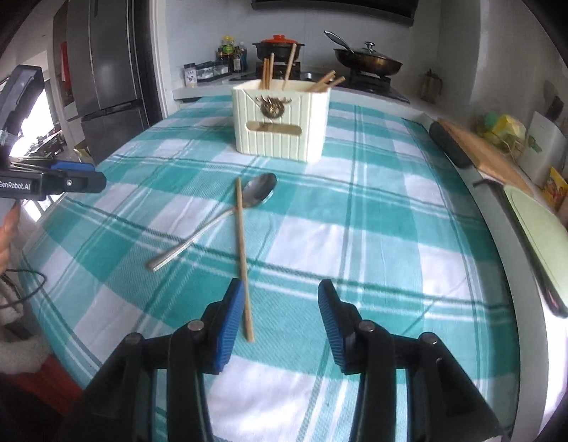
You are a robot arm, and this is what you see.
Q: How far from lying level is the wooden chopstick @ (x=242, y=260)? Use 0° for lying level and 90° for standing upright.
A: 1 deg
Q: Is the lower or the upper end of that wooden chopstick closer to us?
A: The lower end
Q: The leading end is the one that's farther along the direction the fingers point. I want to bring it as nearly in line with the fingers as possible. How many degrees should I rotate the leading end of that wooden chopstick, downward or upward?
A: Turn it 33 deg downward
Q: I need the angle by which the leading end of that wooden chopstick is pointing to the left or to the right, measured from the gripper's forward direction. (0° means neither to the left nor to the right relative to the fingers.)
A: 11 deg to the left
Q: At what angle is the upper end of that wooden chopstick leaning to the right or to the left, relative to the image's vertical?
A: 5 deg to the left
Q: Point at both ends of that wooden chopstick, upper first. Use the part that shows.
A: (x=238, y=177) and (x=251, y=342)
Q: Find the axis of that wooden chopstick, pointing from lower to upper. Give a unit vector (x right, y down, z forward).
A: (-0.18, -0.72, 0.67)
